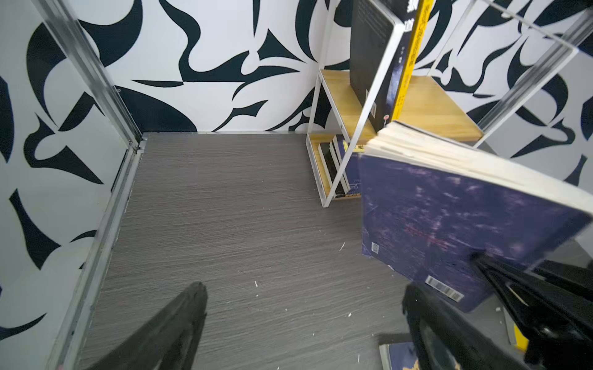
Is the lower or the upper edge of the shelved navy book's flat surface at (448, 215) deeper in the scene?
Lower
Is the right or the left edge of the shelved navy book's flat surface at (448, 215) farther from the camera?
Left
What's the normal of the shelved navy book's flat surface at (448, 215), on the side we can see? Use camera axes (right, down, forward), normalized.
(-0.57, 0.59, -0.57)
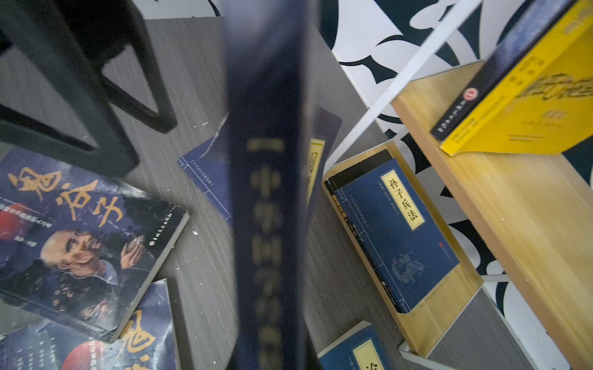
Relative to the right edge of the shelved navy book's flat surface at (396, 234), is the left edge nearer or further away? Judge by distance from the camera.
Nearer
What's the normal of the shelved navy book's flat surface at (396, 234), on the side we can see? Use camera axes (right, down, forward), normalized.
(0.28, -0.33, -0.90)
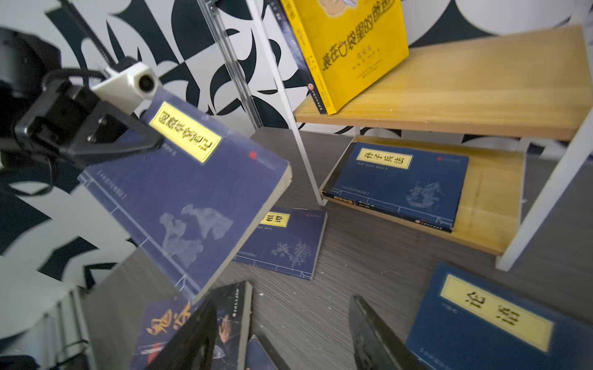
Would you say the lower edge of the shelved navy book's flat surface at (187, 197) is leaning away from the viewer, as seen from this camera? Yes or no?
No
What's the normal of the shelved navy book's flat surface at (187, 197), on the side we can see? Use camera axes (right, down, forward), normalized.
(-0.07, -0.37, -0.93)
